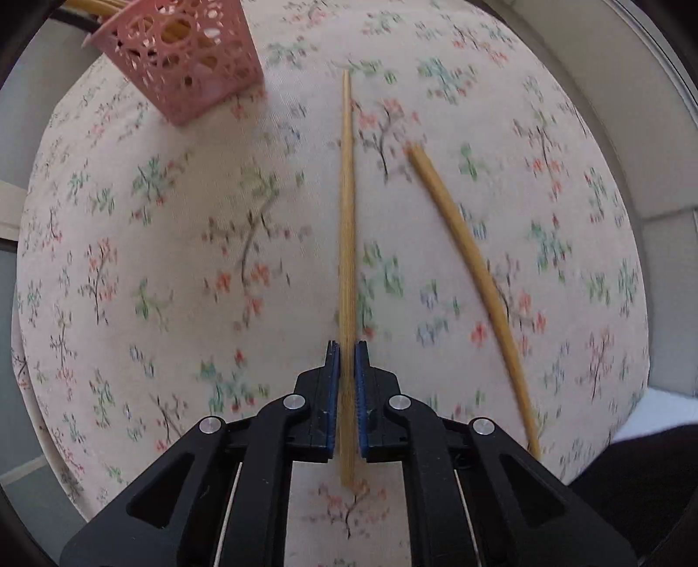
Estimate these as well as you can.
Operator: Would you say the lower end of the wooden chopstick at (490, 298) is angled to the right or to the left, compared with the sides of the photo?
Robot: To the right.
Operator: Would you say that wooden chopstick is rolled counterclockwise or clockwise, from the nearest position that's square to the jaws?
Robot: Counterclockwise.
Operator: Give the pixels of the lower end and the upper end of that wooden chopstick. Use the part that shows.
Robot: (535, 461) and (411, 146)
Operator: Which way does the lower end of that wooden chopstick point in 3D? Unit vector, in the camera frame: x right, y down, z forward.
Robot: x=0.44, y=0.90, z=-0.03
